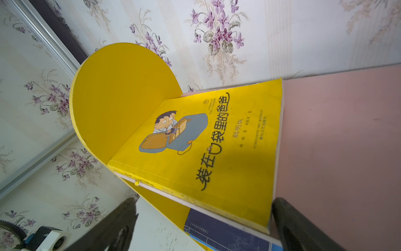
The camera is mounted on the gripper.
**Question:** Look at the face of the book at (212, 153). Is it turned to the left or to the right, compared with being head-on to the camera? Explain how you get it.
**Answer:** Normal (right, down, forward): x=-0.40, y=-0.68, z=-0.61
Result: to the left

